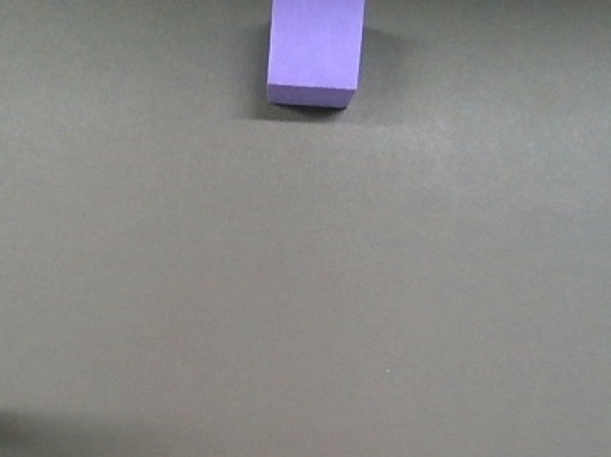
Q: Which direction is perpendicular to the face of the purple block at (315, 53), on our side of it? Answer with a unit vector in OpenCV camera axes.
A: [0.05, 0.01, -1.00]
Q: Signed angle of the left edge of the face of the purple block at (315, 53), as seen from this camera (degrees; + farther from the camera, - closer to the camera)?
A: -3
